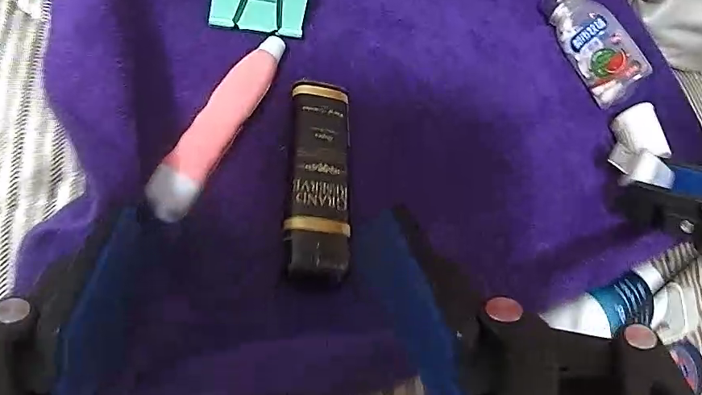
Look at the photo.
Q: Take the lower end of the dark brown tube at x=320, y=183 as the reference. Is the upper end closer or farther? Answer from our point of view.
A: Farther.
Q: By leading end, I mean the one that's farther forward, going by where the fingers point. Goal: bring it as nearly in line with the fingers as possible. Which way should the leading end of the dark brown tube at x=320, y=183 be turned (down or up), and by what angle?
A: Turn it down by 38°.
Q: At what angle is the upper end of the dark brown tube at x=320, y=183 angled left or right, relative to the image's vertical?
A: Right by 1°.
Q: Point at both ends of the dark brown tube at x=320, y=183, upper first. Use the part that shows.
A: x=320, y=80 and x=317, y=286
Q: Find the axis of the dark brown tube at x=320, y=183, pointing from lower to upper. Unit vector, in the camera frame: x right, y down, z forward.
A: (-0.02, -0.91, 0.41)
